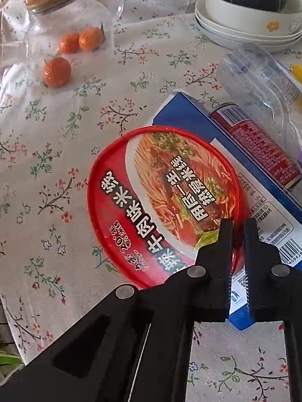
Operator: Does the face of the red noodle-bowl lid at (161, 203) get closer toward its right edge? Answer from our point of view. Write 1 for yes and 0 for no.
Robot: 1
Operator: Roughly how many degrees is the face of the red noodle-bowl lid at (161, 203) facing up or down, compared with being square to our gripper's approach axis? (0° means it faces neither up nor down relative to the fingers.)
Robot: up by 21 degrees
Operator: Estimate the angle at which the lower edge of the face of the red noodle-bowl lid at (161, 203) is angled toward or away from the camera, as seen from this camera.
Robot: away from the camera by 4 degrees
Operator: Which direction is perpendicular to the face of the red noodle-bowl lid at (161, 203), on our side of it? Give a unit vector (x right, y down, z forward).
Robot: x=-0.50, y=0.04, z=-0.86
